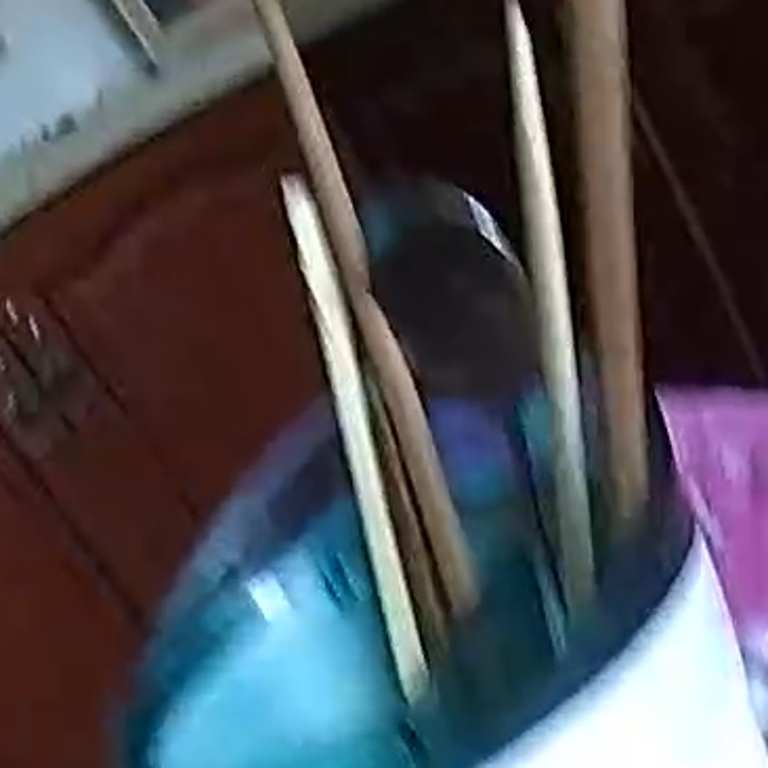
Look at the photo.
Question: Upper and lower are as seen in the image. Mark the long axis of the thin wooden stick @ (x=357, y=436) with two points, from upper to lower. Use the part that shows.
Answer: (x=296, y=173) and (x=419, y=701)

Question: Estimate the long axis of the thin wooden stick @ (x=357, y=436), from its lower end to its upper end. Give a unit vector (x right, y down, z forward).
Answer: [-0.22, -0.97, 0.09]

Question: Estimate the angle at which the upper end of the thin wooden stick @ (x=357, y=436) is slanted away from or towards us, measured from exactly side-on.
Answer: 3 deg away

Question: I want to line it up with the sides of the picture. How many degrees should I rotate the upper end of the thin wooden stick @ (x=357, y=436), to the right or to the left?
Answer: turn it 13 deg right

